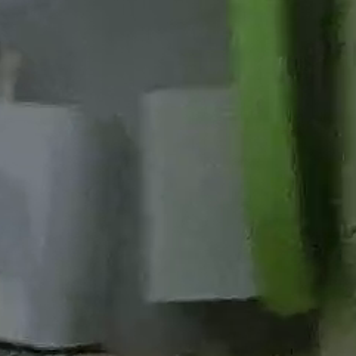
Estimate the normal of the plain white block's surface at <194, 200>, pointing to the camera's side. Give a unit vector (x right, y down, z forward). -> (-0.14, -0.07, -0.99)
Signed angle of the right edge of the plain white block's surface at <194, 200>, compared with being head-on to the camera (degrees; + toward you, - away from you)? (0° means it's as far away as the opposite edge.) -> 7
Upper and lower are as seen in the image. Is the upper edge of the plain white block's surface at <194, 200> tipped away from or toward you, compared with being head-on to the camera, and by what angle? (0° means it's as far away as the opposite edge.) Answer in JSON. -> {"direction": "away", "degrees": 3}
